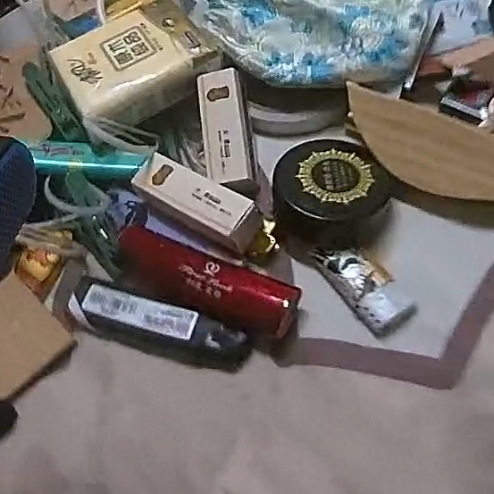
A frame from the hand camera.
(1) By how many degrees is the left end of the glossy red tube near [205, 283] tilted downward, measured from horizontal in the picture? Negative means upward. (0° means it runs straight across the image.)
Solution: -26
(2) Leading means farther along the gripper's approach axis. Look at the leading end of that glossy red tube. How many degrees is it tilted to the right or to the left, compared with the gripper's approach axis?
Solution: 60° to the left.
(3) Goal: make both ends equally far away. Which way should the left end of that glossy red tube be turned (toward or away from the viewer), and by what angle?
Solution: Turn it 25° toward the viewer.
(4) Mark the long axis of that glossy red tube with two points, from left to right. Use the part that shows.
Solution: [117, 237] and [296, 324]
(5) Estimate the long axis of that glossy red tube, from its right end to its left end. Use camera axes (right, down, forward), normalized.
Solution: x=-0.85, y=-0.37, z=0.38
